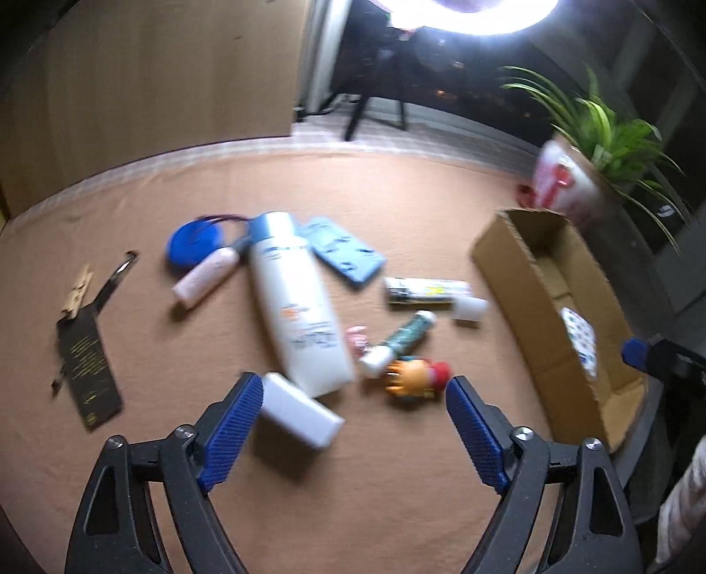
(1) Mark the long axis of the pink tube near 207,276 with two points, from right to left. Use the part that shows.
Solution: 237,250 and 177,303
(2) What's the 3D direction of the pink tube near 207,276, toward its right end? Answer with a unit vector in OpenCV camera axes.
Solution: [0.56, -0.63, 0.54]
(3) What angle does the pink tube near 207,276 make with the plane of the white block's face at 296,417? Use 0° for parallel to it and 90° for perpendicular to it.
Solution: 0°.
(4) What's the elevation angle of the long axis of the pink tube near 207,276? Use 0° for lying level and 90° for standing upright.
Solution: 0°.
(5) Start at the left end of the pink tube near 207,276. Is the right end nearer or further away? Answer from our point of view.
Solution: Further away.
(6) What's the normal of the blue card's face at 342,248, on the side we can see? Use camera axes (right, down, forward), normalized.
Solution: [0.16, -0.54, -0.82]
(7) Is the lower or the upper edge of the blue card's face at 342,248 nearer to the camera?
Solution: The lower edge.
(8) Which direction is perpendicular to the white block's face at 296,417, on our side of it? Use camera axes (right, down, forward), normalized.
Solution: [0.22, -0.51, -0.83]
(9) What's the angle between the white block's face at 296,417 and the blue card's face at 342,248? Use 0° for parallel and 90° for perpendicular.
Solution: 4°.
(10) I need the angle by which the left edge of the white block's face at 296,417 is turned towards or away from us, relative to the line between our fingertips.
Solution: 12° towards us.
